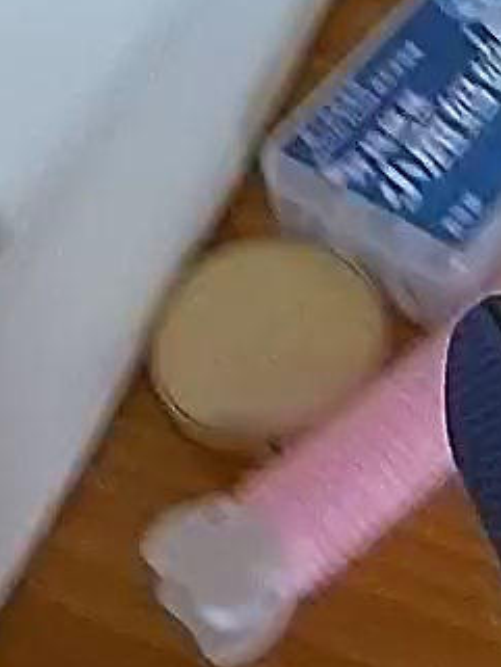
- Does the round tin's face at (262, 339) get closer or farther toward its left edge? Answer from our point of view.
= Farther
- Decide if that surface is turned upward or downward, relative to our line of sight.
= Up
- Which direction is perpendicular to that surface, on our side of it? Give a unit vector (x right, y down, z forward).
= x=-0.14, y=-0.51, z=-0.85
